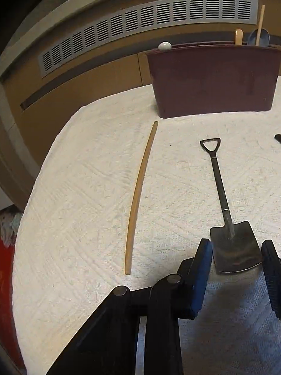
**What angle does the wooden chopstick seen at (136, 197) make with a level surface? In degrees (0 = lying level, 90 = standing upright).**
0 degrees.

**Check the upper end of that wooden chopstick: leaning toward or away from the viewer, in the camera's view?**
Away.

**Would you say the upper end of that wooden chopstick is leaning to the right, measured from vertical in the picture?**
Yes.

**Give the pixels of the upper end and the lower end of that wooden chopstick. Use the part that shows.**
(156, 121) and (127, 274)

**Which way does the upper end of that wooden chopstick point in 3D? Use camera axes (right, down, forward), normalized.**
(0.16, -0.76, 0.63)

